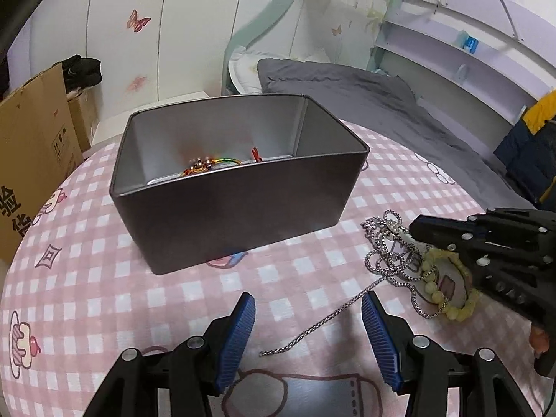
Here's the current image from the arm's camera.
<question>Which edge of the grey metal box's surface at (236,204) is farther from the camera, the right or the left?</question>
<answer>the right edge</answer>
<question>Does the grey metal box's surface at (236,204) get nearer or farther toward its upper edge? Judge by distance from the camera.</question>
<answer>nearer</answer>
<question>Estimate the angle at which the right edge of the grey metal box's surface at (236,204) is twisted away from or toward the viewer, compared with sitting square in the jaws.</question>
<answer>away from the viewer by 27 deg</answer>
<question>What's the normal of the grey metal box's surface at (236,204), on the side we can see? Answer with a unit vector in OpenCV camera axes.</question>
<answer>(0.39, 0.69, -0.61)</answer>
